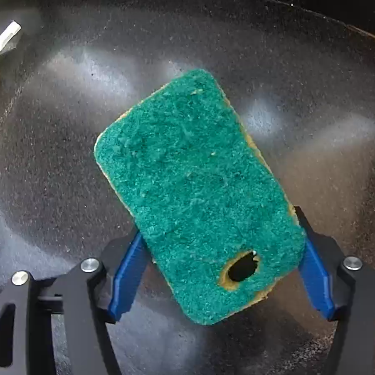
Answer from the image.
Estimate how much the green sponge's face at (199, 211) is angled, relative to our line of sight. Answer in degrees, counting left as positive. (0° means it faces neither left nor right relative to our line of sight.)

5

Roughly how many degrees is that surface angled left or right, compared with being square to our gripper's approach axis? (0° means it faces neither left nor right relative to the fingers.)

0 deg

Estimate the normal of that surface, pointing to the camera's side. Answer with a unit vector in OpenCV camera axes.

[-0.13, 0.03, -0.99]

